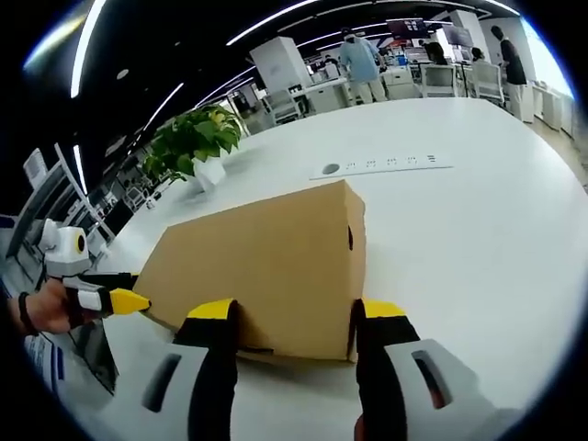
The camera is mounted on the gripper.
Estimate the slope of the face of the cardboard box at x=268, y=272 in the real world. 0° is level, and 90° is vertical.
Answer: 1°
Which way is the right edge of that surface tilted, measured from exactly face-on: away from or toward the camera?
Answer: toward the camera
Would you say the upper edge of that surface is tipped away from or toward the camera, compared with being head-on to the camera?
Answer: away from the camera
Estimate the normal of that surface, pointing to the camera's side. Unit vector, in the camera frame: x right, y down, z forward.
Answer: (-0.37, -0.69, -0.62)
